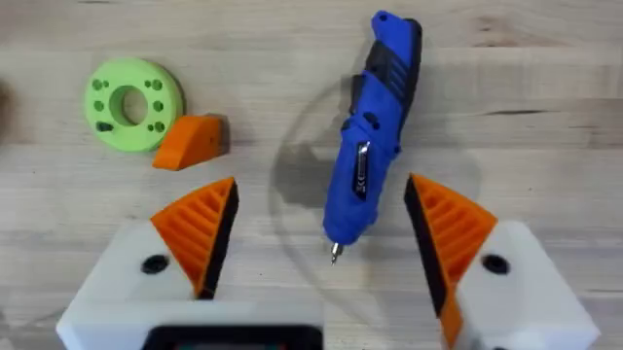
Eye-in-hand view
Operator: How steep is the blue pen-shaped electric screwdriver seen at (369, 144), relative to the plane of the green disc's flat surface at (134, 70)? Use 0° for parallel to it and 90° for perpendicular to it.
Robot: 3°
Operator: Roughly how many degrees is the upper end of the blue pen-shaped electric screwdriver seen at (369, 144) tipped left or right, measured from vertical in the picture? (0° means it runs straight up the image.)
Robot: Right by 17°
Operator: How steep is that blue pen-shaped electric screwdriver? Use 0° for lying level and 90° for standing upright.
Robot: 3°
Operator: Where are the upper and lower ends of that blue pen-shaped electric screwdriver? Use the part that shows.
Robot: (408, 16) and (333, 263)
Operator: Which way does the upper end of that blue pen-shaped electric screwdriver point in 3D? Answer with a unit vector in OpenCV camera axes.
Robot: x=0.27, y=-0.95, z=-0.13
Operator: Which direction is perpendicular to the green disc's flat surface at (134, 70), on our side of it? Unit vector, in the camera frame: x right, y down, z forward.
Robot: x=-0.09, y=0.17, z=-0.98
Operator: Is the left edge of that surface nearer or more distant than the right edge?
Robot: More distant
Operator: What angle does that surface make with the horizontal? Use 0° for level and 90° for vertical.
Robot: 1°
